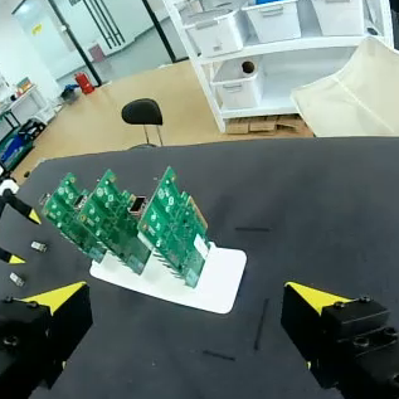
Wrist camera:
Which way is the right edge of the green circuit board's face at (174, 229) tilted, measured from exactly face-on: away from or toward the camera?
Away from the camera
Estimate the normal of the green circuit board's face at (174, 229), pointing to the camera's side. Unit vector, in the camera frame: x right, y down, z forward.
[0.88, 0.04, -0.48]
